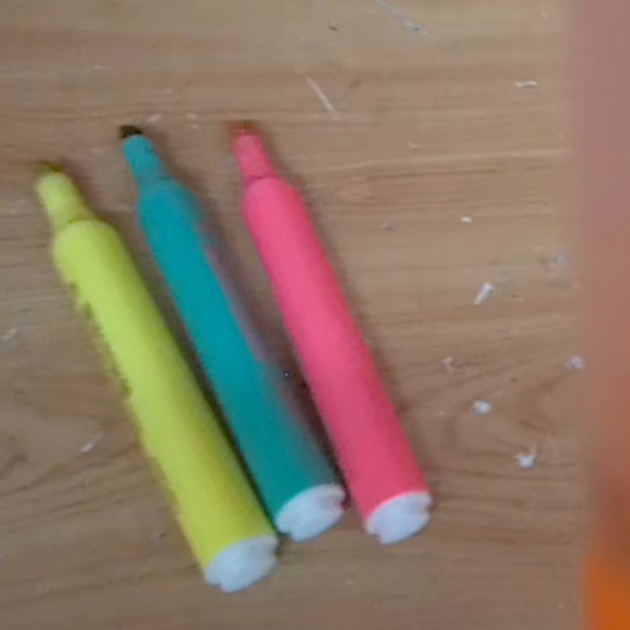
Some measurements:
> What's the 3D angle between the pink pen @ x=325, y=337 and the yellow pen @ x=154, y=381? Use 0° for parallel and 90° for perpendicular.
6°
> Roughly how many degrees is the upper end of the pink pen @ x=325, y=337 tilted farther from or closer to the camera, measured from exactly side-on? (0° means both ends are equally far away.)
30° farther
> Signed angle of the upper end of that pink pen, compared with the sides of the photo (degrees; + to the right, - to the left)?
-22
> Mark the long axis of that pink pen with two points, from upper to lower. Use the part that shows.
x=240, y=129 and x=406, y=536
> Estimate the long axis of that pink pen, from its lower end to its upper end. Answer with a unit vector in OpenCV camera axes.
[-0.33, -0.80, 0.50]
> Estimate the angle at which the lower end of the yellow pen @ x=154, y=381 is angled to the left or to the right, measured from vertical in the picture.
26° right
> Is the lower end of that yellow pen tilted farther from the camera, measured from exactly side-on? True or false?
False
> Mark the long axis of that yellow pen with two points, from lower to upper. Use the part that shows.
x=253, y=582 and x=50, y=168
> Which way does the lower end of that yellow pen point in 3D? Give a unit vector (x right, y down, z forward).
[0.43, 0.76, -0.49]
